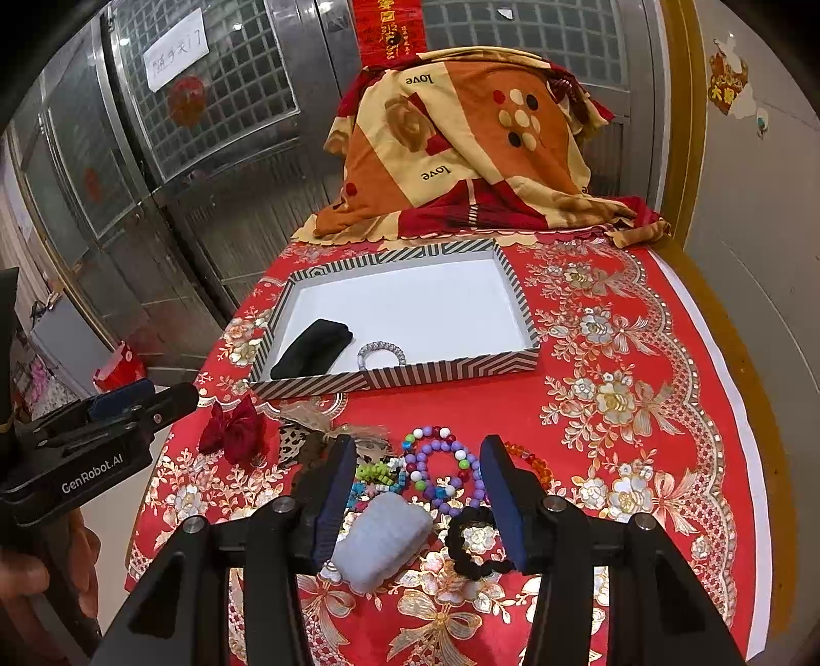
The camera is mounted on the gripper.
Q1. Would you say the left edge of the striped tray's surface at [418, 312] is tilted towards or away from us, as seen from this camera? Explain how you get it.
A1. Normal (right, down, forward): (-0.17, -0.70, -0.70)
Result: away

